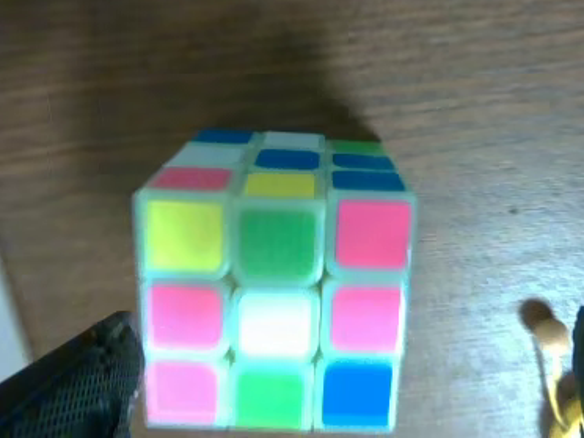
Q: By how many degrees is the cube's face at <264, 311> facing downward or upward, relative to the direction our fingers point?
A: 10 degrees upward
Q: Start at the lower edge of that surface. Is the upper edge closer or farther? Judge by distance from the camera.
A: closer
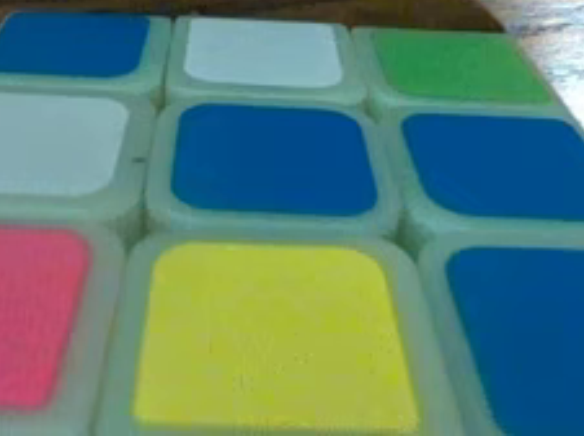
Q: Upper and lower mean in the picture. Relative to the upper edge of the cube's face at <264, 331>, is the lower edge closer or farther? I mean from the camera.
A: closer
